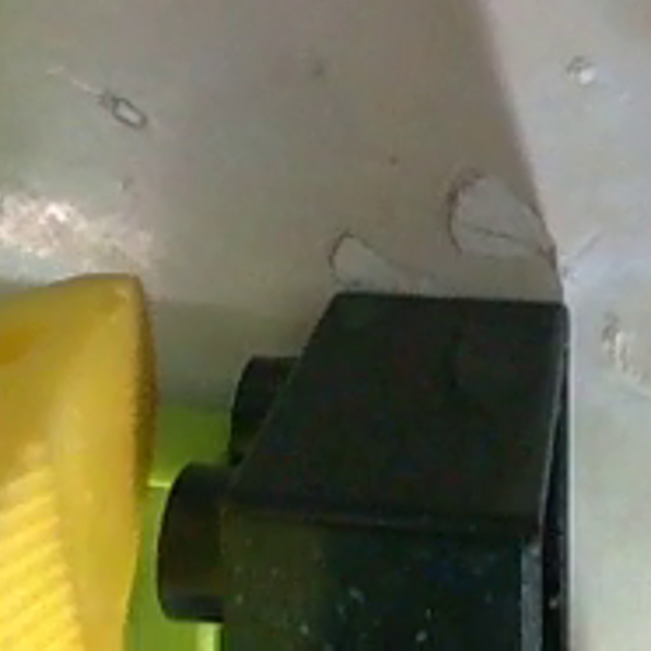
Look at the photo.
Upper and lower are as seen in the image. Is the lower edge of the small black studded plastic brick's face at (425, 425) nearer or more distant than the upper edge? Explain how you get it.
Normal (right, down, forward): (-0.04, -0.88, -0.48)
Result: nearer

